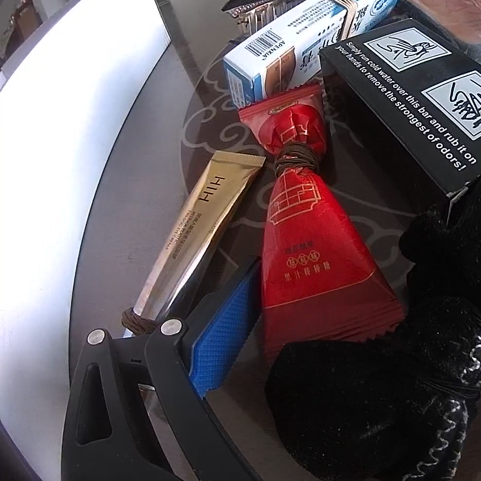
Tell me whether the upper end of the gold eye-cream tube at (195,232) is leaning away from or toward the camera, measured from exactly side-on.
Away.

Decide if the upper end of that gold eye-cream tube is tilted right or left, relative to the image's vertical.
Right.

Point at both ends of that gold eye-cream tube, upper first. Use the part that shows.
(249,144) and (152,324)

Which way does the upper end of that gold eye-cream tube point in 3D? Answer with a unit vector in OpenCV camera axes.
(0.43, -0.83, 0.35)

